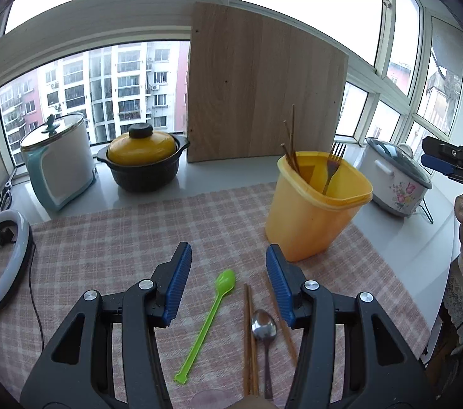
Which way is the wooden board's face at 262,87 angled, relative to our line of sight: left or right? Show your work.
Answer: Normal (right, down, forward): (0.40, 0.56, -0.72)
Result: right
